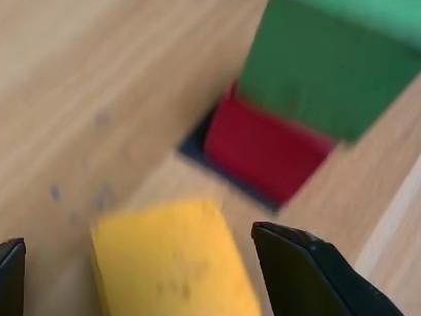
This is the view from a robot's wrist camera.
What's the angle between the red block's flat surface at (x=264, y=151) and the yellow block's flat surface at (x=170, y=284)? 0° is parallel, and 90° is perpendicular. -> 89 degrees
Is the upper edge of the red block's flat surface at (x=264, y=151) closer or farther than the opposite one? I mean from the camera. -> closer
